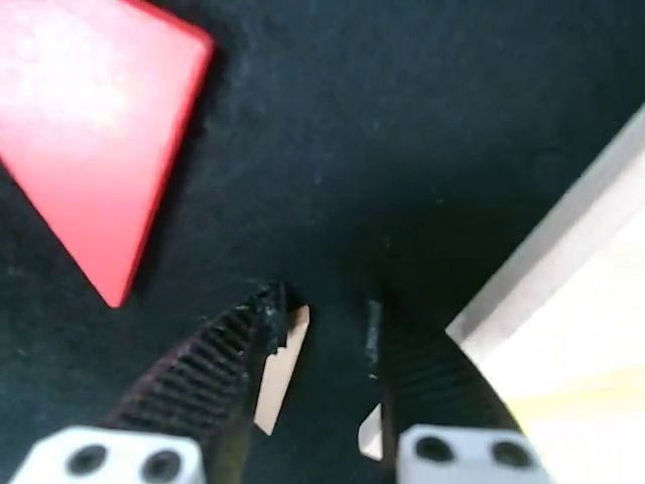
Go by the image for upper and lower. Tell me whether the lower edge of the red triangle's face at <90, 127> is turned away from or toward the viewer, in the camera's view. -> away
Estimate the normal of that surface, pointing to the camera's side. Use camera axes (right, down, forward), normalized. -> (-0.02, 0.51, -0.86)
